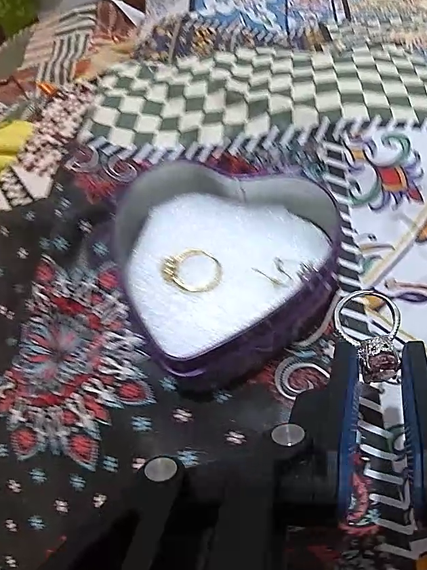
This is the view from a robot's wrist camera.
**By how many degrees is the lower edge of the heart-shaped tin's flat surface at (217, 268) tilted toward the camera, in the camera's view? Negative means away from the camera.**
40

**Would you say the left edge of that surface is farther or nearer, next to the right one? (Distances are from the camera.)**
Farther.

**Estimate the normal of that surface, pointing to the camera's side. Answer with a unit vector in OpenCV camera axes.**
x=-0.14, y=-0.60, z=-0.79

